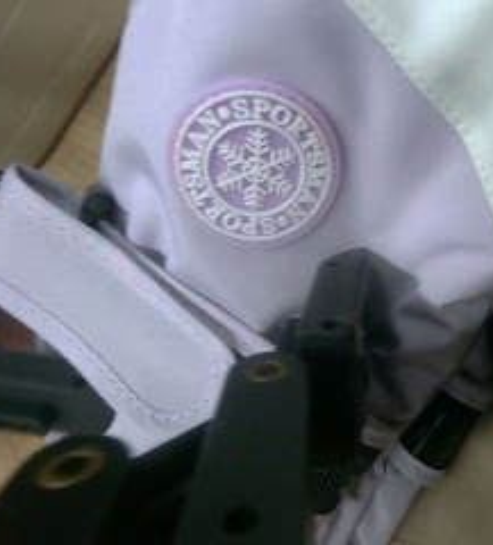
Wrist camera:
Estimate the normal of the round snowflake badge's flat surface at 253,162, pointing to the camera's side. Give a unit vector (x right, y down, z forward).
x=-0.31, y=0.36, z=-0.88
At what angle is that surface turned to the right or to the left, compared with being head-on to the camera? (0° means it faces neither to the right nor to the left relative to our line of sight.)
Left by 18°
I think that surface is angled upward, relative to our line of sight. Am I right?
No
